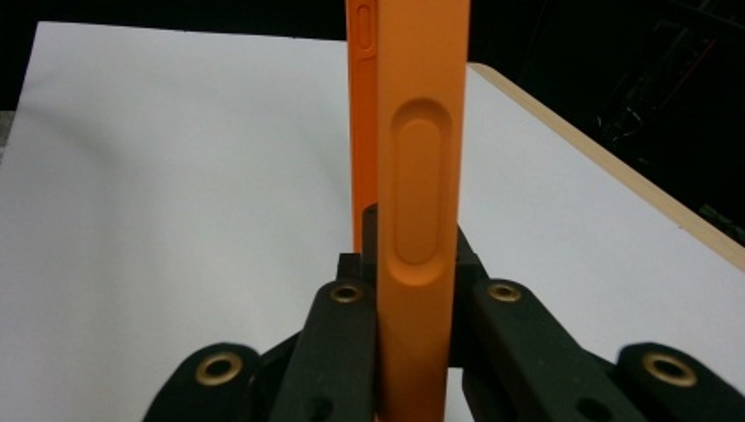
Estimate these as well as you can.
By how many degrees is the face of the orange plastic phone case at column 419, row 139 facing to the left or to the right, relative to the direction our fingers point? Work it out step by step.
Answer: Normal (right, down, forward): x=0.01, y=0.30, z=-0.95
Fingers: x=-0.01, y=-0.31, z=0.95
Result: 0 degrees
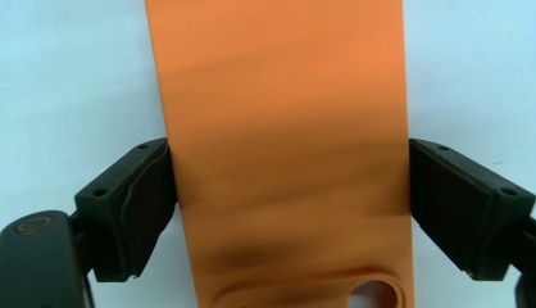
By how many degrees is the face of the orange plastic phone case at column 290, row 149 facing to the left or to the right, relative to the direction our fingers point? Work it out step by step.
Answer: Normal (right, down, forward): x=0.00, y=0.17, z=-0.98
Fingers: x=0.01, y=-0.30, z=0.95
Result: to the right by 1 degree
